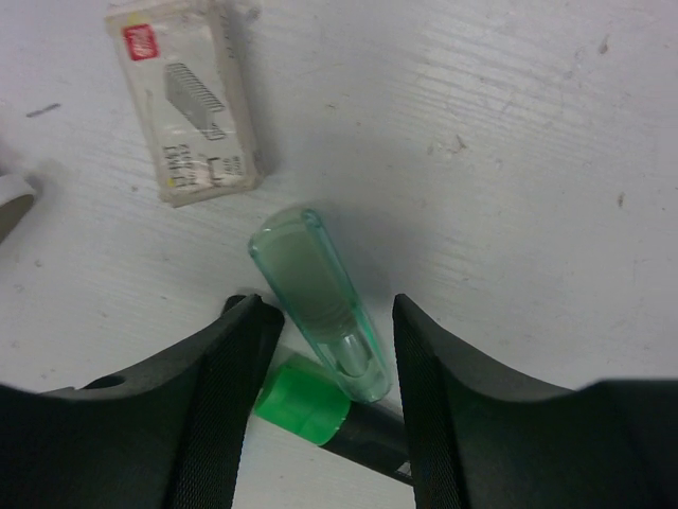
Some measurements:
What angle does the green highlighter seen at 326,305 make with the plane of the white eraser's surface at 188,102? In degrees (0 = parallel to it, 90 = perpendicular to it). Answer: 2 degrees
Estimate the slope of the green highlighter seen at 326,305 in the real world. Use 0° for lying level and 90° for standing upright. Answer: 3 degrees
